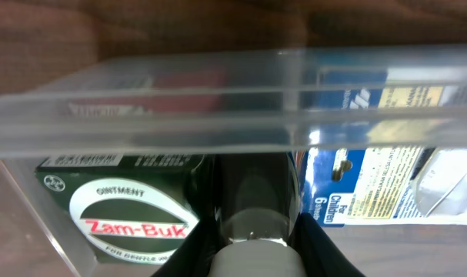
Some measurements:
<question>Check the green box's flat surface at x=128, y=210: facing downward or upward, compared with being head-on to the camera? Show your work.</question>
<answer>Normal (right, down, forward): x=-0.06, y=0.51, z=-0.86
Result: down</answer>
